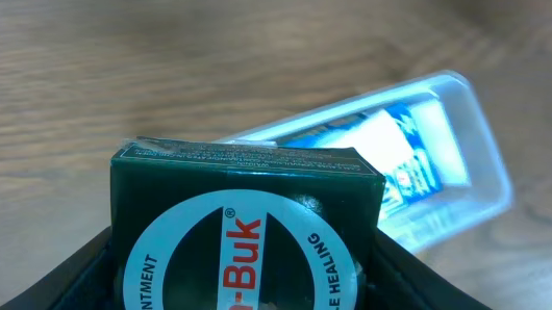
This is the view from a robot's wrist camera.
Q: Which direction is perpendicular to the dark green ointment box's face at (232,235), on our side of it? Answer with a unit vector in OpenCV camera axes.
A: [0.13, 0.26, -0.96]
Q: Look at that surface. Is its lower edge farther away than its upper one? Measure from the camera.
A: Yes.
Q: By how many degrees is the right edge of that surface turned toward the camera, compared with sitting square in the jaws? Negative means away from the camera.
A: 0
